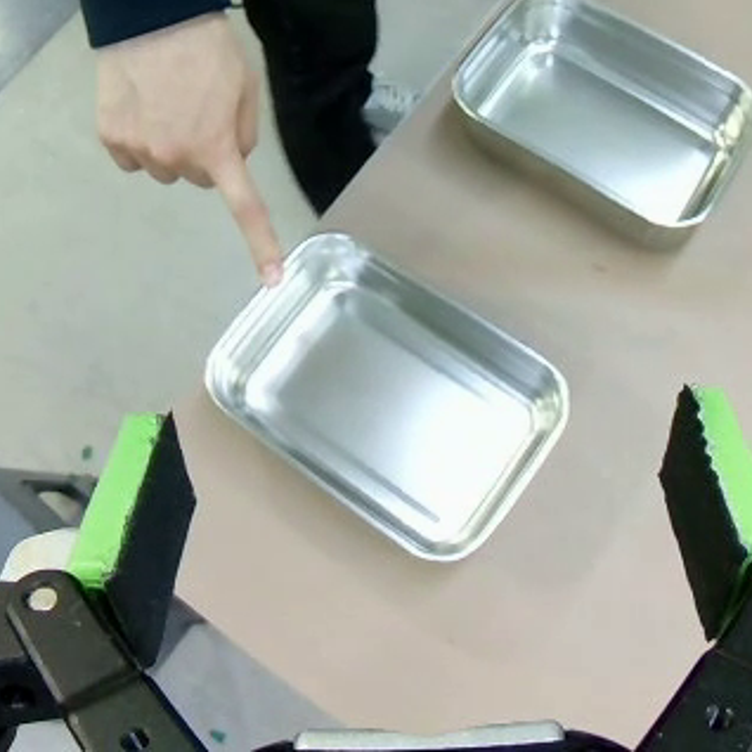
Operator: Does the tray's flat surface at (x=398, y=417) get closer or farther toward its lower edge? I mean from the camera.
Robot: closer
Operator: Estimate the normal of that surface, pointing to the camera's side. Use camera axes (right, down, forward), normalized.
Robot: [-0.07, -0.26, -0.96]
